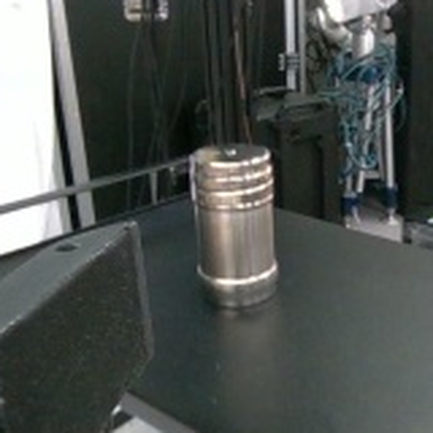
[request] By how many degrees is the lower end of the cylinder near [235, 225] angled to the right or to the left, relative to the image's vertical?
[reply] Right by 1 deg
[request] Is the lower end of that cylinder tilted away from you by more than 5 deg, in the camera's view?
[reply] Yes
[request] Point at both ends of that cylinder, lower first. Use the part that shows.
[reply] [237, 306] and [233, 144]
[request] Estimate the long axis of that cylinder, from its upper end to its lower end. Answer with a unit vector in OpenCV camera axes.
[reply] (0.03, 0.93, 0.37)
